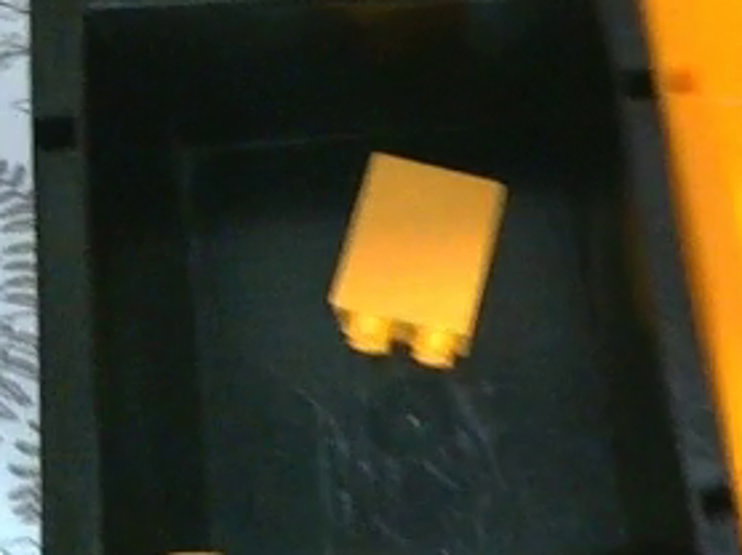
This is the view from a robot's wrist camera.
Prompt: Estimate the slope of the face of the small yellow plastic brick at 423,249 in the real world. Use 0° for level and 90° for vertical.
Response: 2 degrees.

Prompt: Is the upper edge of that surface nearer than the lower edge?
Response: No.

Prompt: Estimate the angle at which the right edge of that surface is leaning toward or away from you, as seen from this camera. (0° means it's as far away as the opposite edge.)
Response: Toward me by 3 degrees.

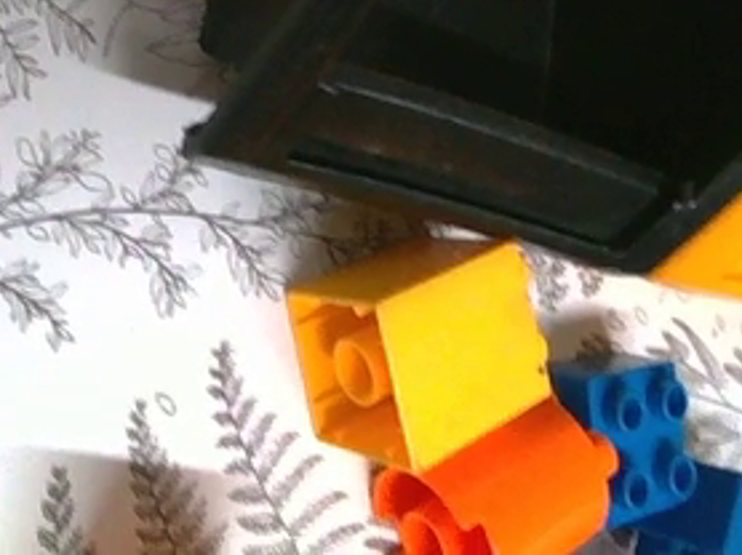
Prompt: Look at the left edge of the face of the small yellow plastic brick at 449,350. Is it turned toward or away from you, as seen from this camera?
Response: Toward me.

